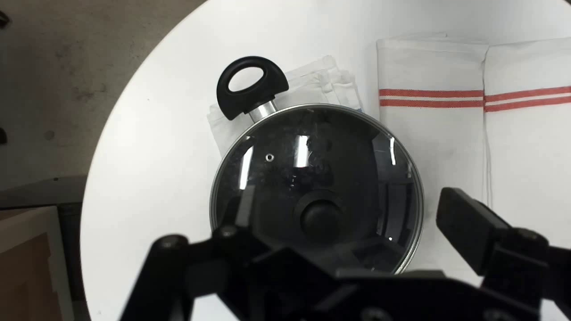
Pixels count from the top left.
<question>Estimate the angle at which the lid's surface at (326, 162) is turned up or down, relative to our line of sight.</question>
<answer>Down by 1 degree</answer>
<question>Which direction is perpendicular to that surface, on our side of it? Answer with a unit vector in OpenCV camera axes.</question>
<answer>x=-0.01, y=0.02, z=-1.00</answer>
